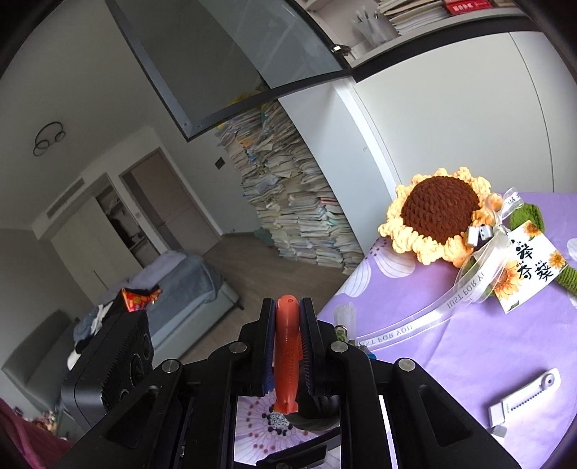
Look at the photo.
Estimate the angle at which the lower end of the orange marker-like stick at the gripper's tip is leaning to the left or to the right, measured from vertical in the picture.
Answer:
to the left by 1 degree
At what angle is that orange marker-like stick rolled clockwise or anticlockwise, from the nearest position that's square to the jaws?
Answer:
clockwise by 1 degree
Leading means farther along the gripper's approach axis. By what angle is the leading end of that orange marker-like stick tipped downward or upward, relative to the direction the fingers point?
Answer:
upward by 52 degrees
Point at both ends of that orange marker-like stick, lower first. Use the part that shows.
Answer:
(286, 414) and (288, 294)
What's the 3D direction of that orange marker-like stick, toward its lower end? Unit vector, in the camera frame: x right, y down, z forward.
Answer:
x=-0.01, y=0.90, z=-0.44
